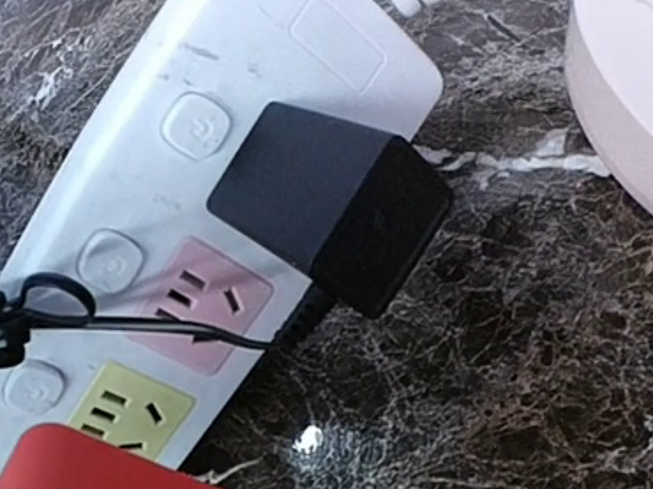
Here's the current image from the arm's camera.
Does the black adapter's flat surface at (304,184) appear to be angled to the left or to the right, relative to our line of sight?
left
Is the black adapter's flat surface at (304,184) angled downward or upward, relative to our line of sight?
up
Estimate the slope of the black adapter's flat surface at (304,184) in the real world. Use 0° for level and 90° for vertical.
19°
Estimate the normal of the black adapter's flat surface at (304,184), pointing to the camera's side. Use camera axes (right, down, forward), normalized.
x=-0.64, y=-0.44, z=-0.63
